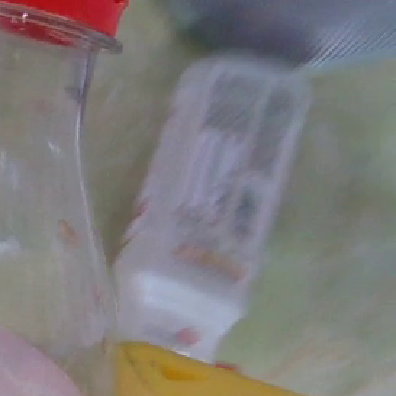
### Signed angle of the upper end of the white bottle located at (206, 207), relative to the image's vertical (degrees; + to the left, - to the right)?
-17

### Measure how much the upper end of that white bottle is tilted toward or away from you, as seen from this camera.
away by 18°

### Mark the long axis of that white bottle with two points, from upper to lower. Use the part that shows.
(251, 57) and (161, 354)

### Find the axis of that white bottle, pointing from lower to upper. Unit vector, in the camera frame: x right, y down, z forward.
[0.27, -0.91, 0.31]

